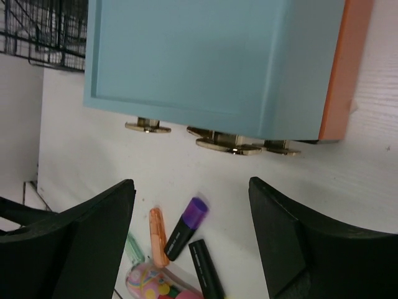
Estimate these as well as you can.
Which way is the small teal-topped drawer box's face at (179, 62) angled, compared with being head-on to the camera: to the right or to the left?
Left

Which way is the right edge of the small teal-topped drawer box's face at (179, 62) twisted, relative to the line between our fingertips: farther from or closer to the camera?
Closer

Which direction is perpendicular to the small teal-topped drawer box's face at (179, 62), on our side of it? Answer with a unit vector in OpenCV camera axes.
x=-0.67, y=0.04, z=-0.74

